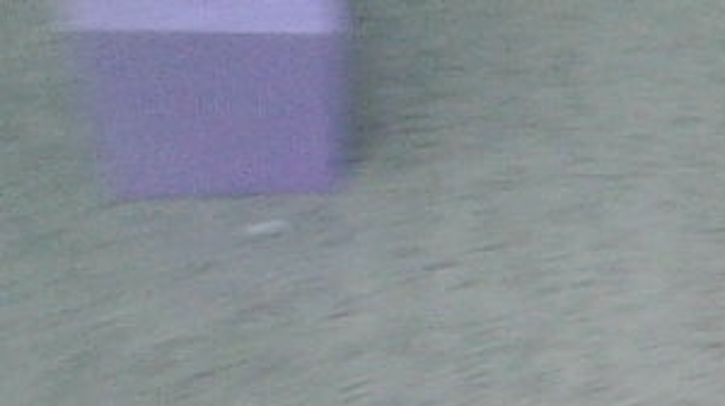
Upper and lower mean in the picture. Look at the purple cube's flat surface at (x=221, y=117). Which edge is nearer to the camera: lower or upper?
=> upper
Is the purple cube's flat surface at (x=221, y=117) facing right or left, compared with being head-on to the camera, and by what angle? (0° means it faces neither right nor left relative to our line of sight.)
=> right by 5 deg
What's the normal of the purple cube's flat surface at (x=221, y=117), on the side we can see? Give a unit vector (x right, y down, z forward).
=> (0.12, 0.78, -0.61)
